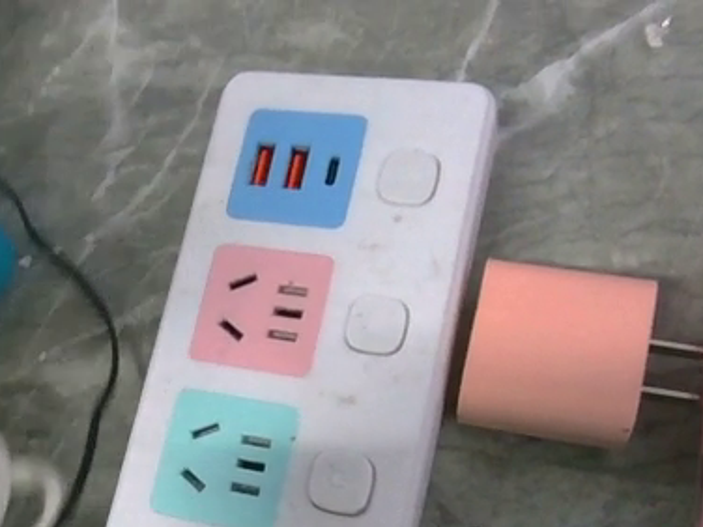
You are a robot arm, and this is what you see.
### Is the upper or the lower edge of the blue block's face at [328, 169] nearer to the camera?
lower

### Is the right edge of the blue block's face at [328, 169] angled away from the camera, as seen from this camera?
nope

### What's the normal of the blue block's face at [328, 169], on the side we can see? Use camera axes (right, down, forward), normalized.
[-0.15, -0.42, -0.90]

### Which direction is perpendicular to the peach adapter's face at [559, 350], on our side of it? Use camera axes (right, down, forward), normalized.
[-0.28, -0.41, -0.87]

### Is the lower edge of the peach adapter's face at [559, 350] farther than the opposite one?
nope

